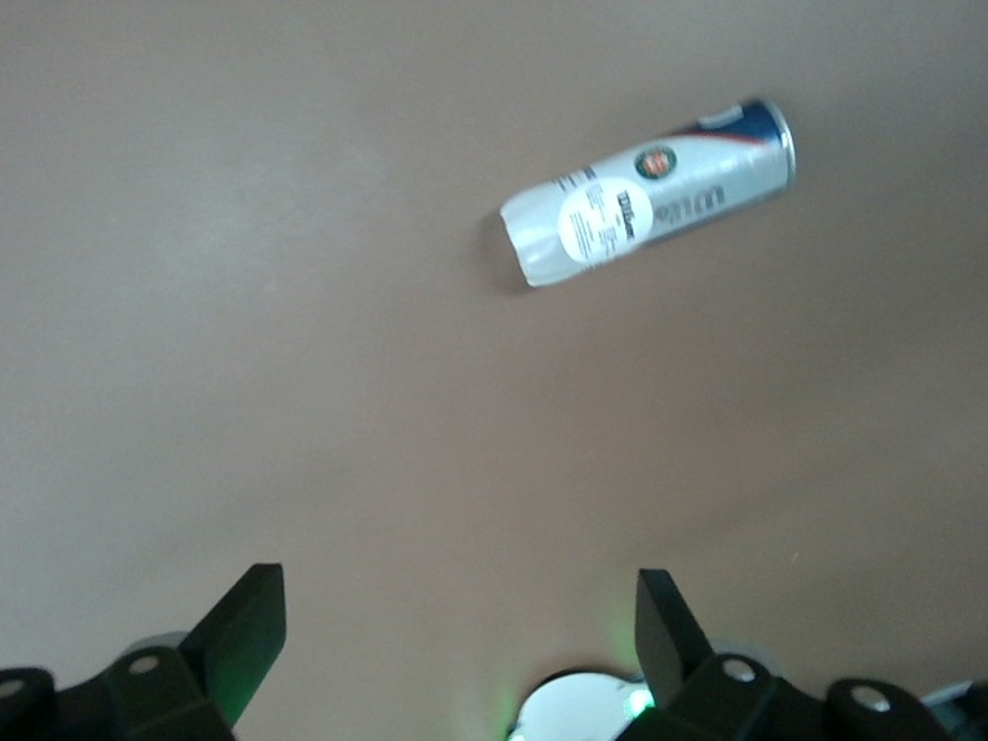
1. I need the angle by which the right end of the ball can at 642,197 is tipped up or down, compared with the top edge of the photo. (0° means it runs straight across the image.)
23 deg up
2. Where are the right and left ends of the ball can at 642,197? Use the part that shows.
791,133 and 512,253
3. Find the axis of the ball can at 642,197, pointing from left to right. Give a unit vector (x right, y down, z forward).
[0.92, -0.38, -0.11]
